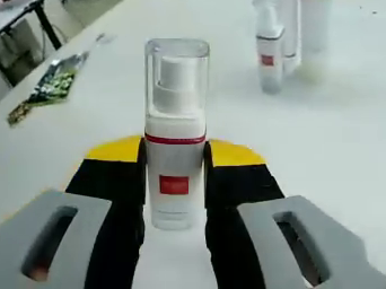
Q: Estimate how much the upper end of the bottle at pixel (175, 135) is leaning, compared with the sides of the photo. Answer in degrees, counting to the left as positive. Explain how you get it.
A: Ends: upper (173, 40); lower (176, 229)
Result: 1
